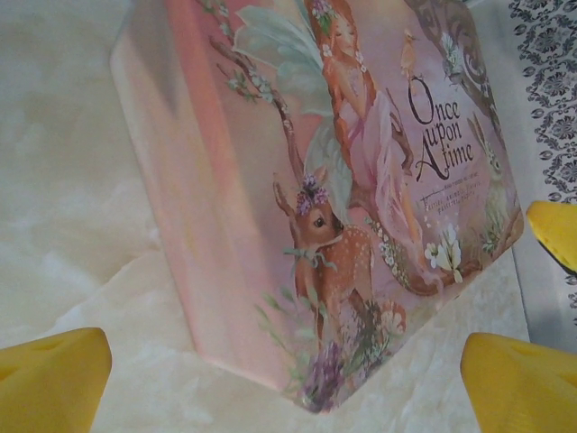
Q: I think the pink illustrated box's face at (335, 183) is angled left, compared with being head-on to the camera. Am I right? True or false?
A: False
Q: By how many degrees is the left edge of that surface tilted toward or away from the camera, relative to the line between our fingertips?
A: 39° toward the camera
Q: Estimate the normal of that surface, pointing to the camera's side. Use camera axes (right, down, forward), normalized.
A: [0.64, -0.12, -0.76]
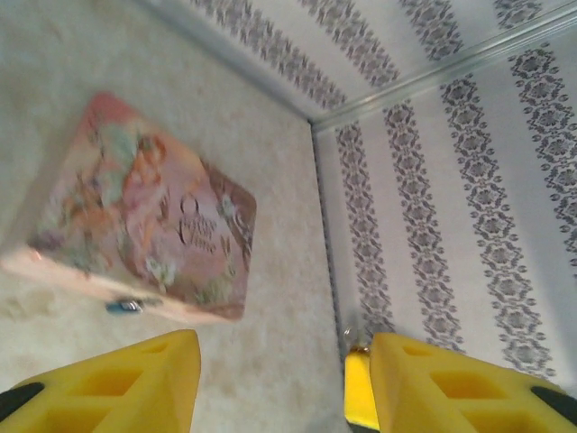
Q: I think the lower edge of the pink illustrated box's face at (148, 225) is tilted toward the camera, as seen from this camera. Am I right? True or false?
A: True
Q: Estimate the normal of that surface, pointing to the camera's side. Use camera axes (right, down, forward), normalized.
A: [0.81, -0.23, -0.54]
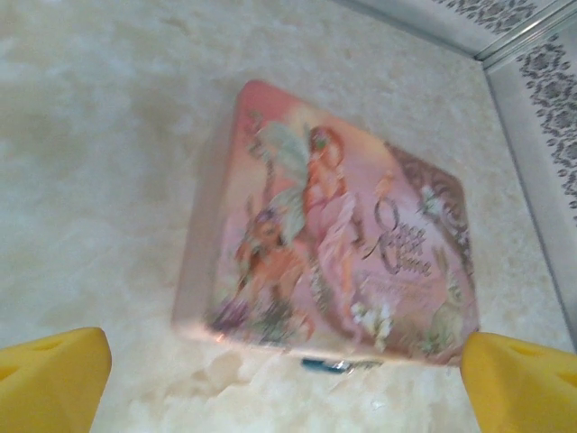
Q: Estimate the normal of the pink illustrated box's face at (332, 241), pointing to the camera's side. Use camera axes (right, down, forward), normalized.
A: [0.53, -0.28, -0.80]
